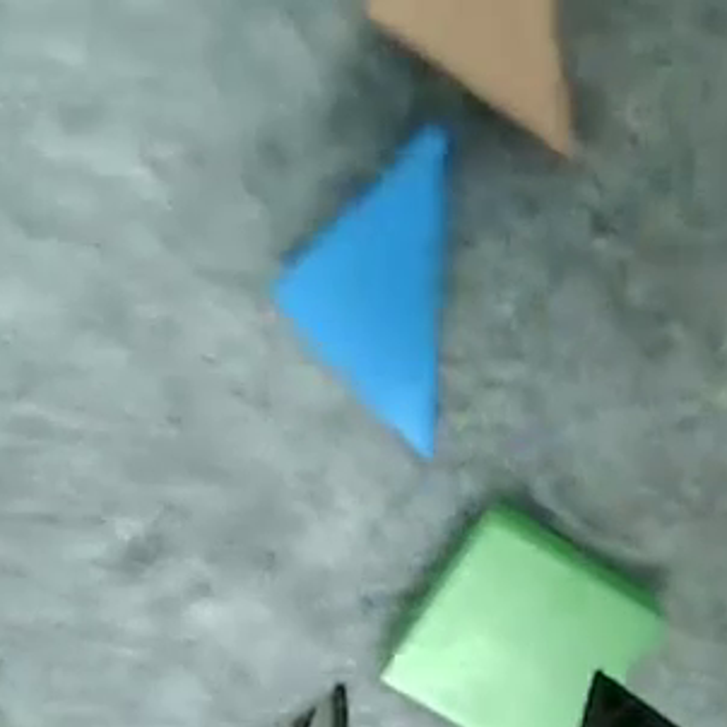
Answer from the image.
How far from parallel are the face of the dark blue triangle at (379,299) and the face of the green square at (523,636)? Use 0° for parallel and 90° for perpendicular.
5°.

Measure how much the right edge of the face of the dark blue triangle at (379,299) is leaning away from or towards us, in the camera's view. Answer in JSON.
{"direction": "towards", "degrees": 7}

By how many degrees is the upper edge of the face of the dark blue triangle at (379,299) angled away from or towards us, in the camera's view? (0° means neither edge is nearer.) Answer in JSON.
{"direction": "towards", "degrees": 4}

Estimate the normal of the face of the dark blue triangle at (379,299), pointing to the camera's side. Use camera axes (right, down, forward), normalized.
[-0.13, 0.13, -0.98]

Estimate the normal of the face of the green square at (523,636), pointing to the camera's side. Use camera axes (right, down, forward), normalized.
[-0.09, 0.06, -0.99]

